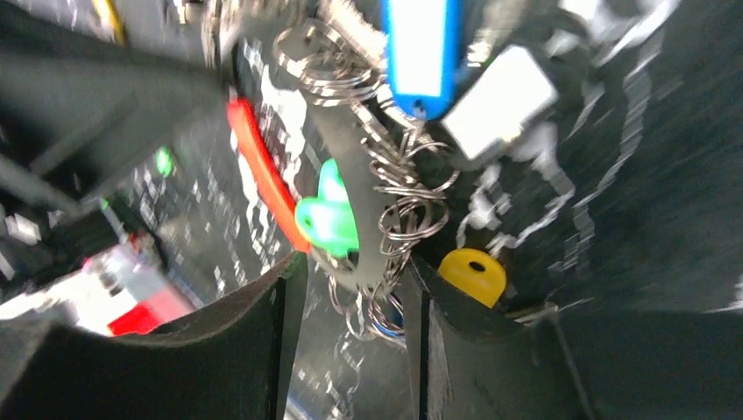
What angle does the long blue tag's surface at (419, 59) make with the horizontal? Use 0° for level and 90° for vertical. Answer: 8 degrees.
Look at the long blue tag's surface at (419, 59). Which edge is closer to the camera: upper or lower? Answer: The upper edge.
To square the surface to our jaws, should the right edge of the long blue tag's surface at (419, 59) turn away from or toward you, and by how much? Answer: Turn it away from me by 33 degrees.
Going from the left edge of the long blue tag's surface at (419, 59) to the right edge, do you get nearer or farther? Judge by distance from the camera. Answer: Nearer.
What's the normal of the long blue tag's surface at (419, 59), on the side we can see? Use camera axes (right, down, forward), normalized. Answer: (-0.54, 0.46, -0.71)
